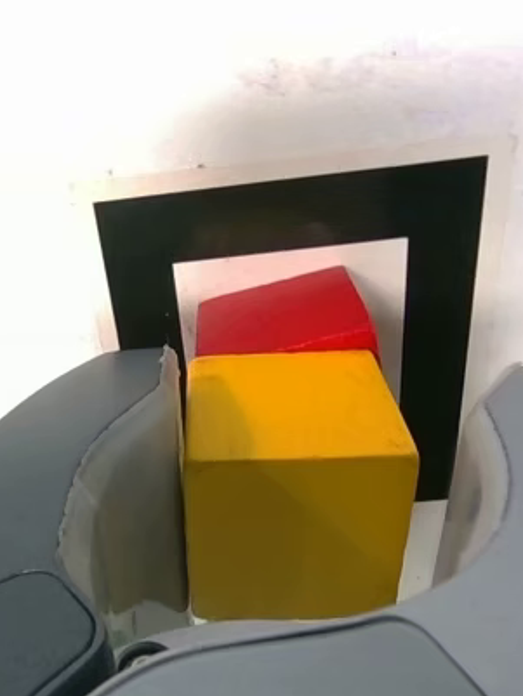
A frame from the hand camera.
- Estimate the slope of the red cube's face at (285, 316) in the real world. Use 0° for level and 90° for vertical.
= 89 deg
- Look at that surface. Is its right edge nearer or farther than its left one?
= Nearer
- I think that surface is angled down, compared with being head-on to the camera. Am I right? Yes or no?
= No
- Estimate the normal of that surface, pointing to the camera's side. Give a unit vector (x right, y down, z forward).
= [-0.17, -0.89, -0.43]
